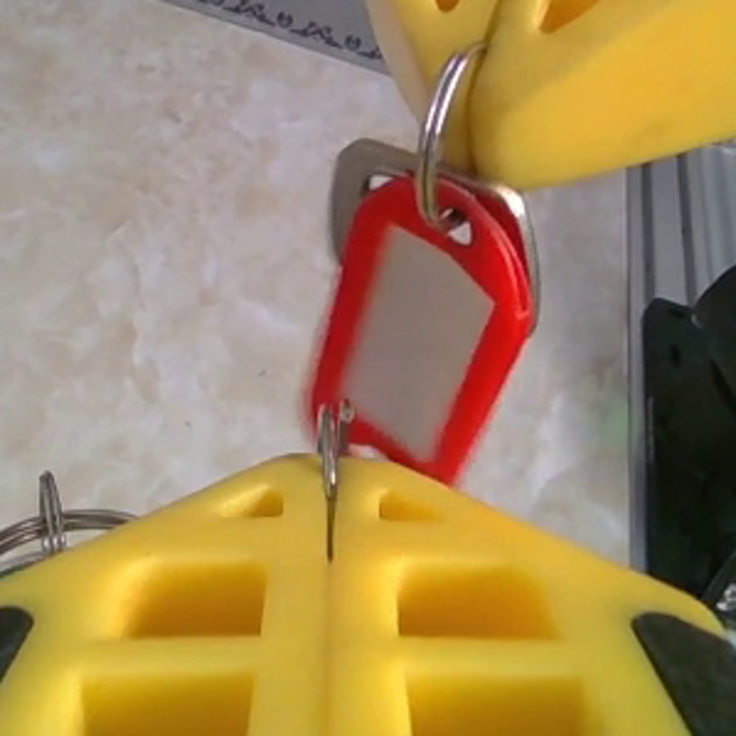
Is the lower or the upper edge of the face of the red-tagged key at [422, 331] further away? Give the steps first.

Normal (right, down, forward): [-0.50, 0.55, -0.67]
Result: Lower.

